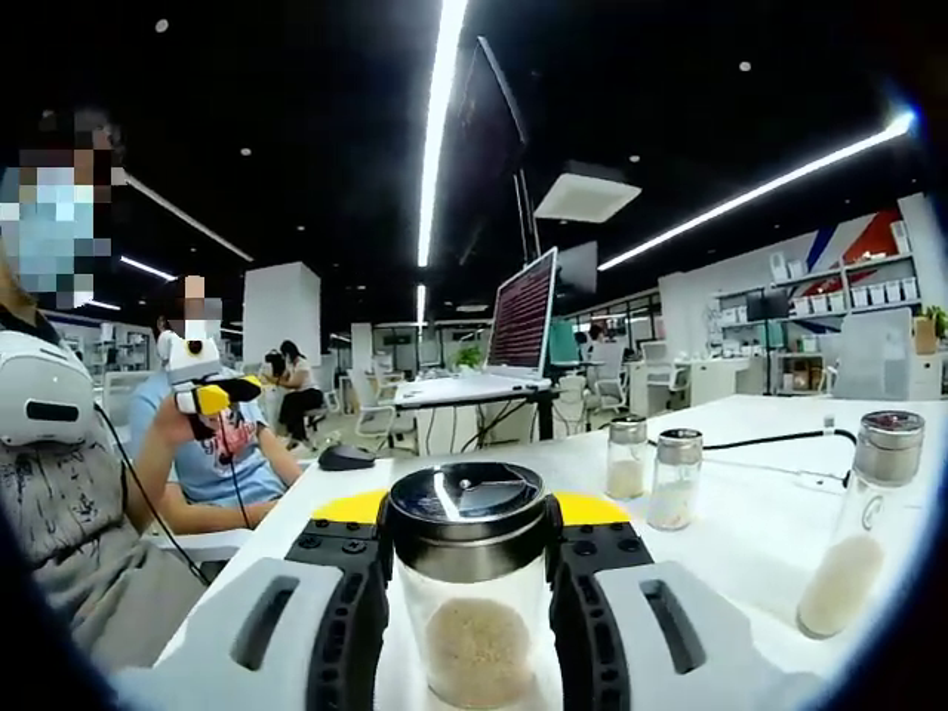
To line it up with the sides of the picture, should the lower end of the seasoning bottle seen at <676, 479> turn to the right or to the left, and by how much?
turn it 7° to the right
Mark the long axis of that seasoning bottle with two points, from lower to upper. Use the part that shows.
<668, 529> and <680, 428>
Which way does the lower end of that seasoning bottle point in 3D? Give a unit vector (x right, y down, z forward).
(0.04, 1.00, -0.04)
